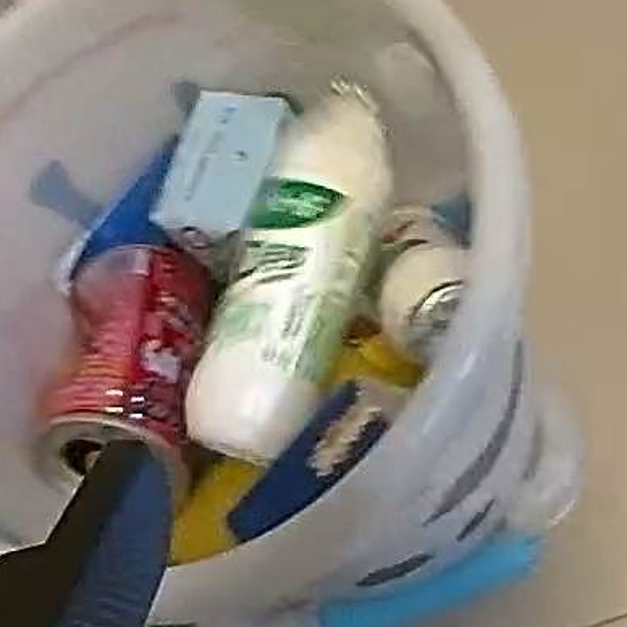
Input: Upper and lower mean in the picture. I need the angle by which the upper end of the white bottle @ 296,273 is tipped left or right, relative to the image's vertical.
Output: Right by 20 degrees.
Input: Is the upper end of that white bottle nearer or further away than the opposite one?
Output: Further away.
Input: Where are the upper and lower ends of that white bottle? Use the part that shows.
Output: 363,88 and 232,458
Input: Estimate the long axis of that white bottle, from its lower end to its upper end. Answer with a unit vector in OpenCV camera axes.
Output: x=0.29, y=-0.85, z=0.45
